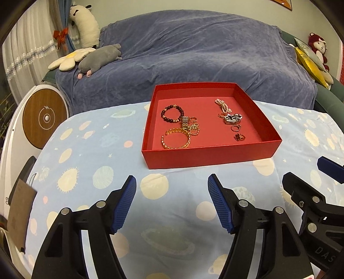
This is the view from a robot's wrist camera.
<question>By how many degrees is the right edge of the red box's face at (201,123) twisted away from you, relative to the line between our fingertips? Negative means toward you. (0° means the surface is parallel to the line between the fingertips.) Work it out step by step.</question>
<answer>Normal (right, down, forward): (-0.09, -0.69, -0.72)
Line between the fingertips: (1.00, 0.01, 0.01)
Result: -6</answer>
